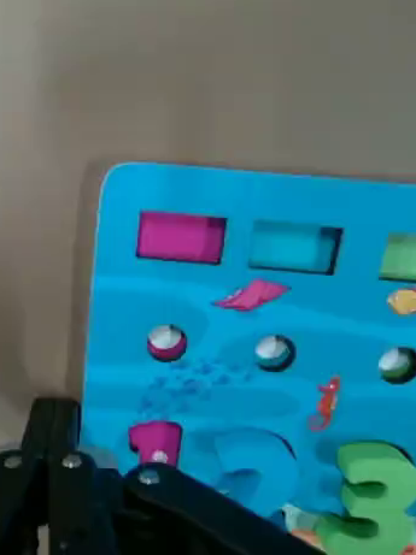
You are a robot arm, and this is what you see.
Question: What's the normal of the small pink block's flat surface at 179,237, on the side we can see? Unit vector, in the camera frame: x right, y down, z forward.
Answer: [0.21, 0.25, -0.95]

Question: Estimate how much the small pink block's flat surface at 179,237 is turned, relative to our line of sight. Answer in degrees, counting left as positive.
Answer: -9

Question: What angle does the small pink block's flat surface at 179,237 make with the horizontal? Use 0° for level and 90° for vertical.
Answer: 1°

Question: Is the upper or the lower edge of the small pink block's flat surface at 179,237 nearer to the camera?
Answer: the upper edge

